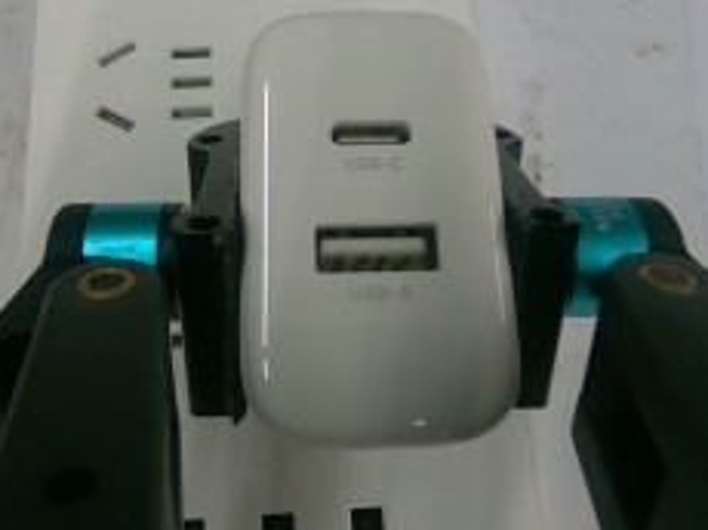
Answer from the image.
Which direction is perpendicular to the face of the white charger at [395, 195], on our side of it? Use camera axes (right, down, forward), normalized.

x=0.06, y=-0.32, z=-0.95

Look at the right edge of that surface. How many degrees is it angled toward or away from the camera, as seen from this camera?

Away by 7 deg

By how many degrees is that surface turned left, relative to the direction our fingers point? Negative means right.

2

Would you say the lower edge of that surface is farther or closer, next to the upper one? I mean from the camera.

Closer

